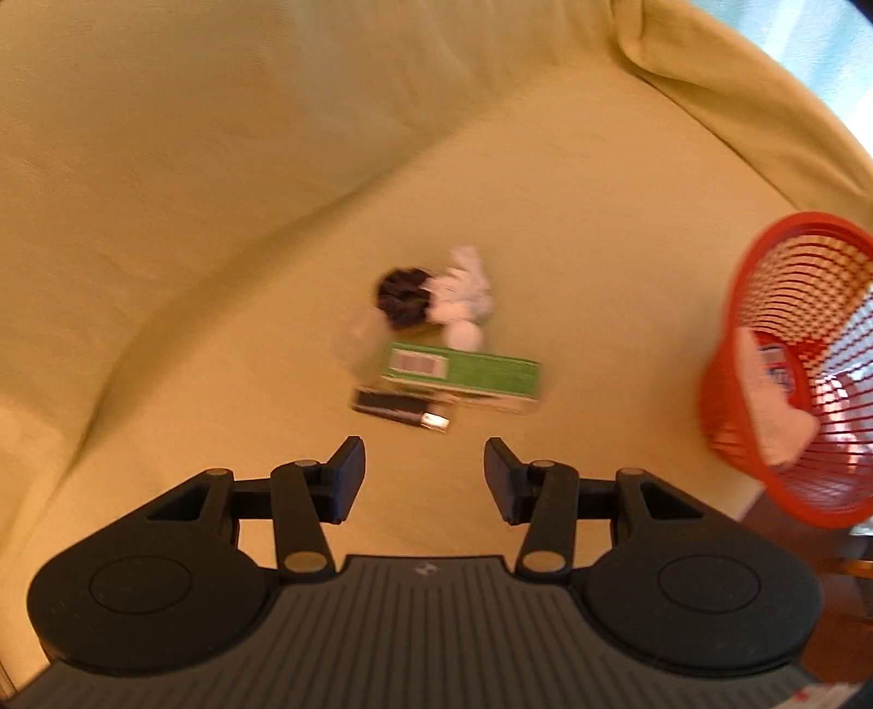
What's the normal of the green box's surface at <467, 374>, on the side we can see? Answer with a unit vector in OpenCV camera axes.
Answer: x=-0.05, y=-0.28, z=-0.96
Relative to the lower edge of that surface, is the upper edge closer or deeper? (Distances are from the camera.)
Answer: Deeper
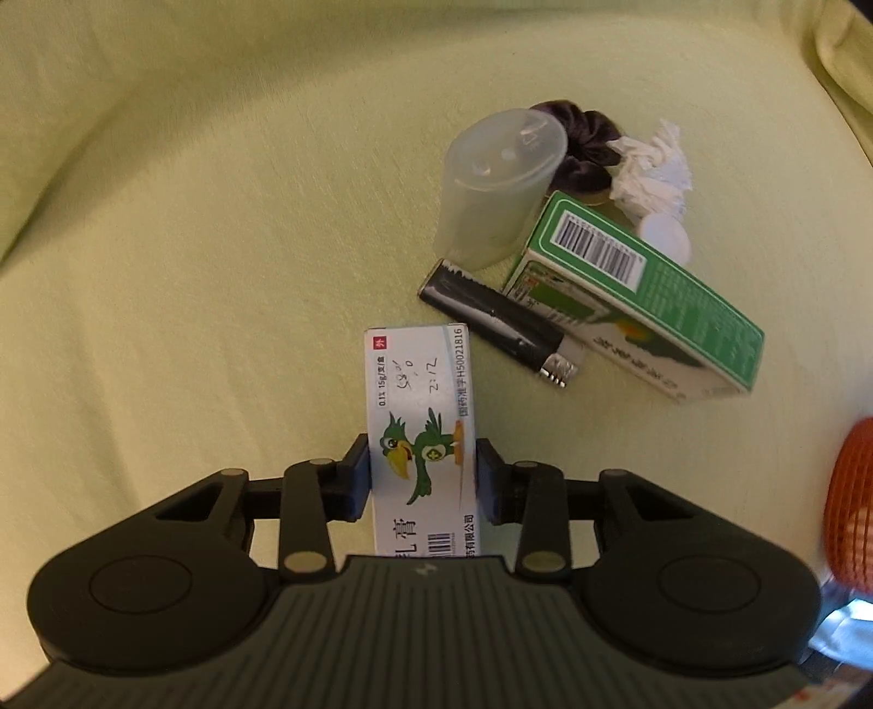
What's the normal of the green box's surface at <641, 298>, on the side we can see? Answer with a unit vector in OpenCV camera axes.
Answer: x=0.03, y=-0.12, z=-0.99
